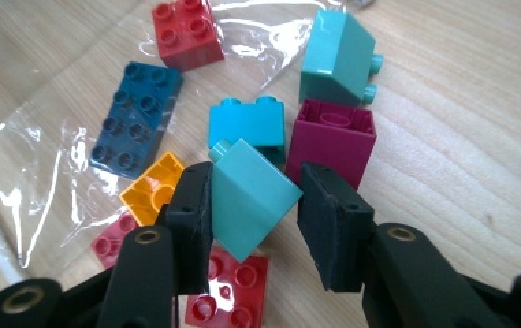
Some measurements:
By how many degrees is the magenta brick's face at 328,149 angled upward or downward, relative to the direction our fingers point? 6 degrees down.
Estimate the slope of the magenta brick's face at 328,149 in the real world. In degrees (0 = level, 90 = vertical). 36 degrees.
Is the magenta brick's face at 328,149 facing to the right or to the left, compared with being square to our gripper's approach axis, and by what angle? 17 degrees left.
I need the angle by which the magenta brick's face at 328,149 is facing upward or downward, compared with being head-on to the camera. 19 degrees down.
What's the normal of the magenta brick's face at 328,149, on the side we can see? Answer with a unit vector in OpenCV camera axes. (-0.20, 0.37, -0.91)
